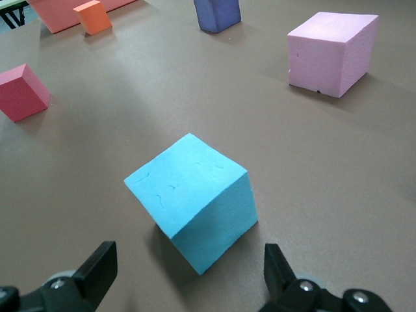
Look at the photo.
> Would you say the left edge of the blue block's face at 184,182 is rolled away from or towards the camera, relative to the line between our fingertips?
Away
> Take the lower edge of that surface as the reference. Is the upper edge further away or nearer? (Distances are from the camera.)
Further away
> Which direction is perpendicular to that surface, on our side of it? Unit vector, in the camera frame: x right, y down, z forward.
(-0.24, -0.67, -0.70)
